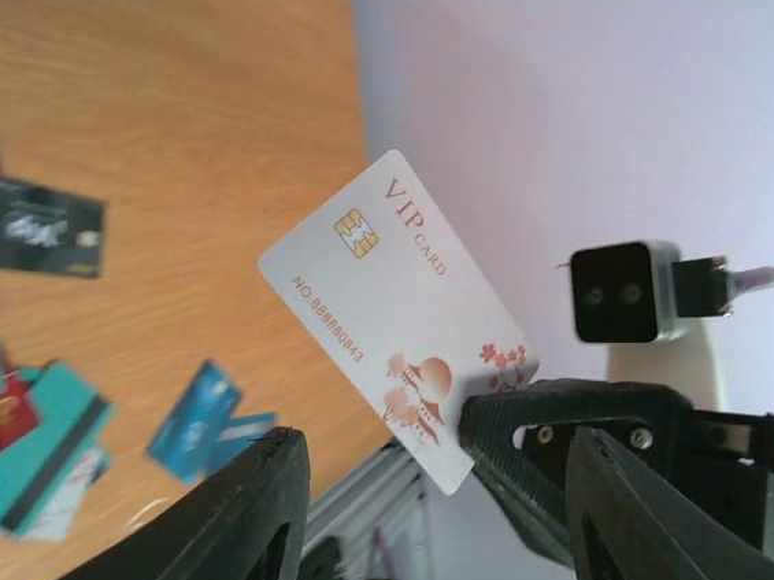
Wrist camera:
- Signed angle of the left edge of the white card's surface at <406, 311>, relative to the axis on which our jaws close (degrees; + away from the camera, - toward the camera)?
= -37
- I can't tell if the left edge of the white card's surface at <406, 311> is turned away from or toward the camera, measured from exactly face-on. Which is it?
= toward the camera
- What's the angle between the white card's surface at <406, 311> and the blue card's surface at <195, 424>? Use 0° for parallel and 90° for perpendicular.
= 30°
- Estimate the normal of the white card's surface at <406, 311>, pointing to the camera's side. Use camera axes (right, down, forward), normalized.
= [0.52, -0.06, -0.85]
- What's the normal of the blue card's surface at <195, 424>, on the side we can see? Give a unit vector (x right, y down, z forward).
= [0.87, -0.05, -0.49]
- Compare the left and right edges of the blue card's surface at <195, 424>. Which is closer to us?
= the left edge
